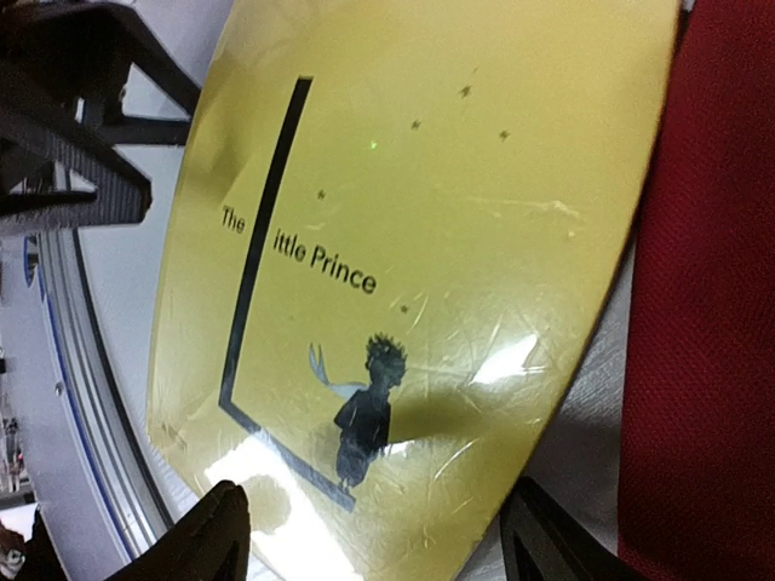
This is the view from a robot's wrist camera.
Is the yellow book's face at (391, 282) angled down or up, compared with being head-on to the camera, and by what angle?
1 deg down

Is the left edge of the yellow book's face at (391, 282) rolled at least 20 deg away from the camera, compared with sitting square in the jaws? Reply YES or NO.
YES

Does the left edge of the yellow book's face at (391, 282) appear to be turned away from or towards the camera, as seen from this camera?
away from the camera

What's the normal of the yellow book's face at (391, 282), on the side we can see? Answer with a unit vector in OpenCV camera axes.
x=-0.53, y=0.03, z=-0.85

